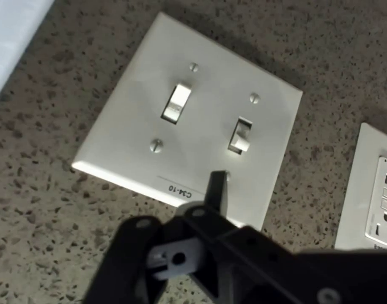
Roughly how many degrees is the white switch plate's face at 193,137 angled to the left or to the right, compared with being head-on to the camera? To the right by 14 deg.
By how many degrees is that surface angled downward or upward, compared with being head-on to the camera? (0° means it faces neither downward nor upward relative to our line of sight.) Upward by 17 deg.
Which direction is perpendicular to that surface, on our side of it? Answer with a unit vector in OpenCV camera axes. (0.23, -0.24, -0.94)
